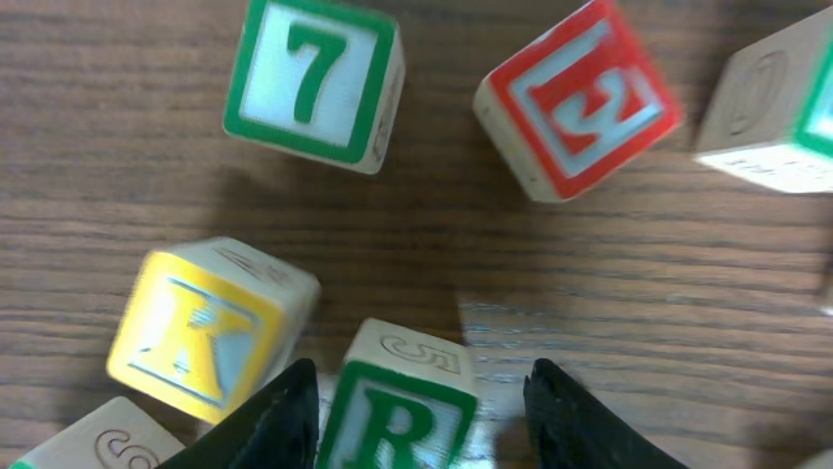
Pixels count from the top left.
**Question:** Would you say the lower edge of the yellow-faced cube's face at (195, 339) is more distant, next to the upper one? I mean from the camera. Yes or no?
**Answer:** yes

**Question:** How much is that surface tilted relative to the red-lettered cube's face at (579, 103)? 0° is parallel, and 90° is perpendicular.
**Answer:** 1°

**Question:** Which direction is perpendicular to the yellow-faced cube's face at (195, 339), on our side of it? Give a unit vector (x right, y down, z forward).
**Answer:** (-0.01, 0.08, -1.00)

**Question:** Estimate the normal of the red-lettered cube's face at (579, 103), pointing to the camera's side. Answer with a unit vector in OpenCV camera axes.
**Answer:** (-0.03, 0.08, -1.00)

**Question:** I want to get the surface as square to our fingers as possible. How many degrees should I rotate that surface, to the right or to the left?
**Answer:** turn it right by 2°

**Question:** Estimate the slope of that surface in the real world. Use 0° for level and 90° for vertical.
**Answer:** 0°

